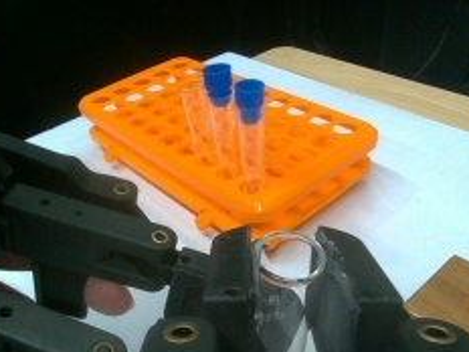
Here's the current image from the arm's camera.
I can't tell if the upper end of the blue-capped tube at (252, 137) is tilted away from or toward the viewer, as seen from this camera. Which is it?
Toward.
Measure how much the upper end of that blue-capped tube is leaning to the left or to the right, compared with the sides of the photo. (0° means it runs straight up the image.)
Left by 4 degrees.
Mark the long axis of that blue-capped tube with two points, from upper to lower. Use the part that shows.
(248, 79) and (256, 191)
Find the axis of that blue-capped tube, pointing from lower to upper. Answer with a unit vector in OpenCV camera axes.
x=-0.09, y=-0.80, z=-0.60
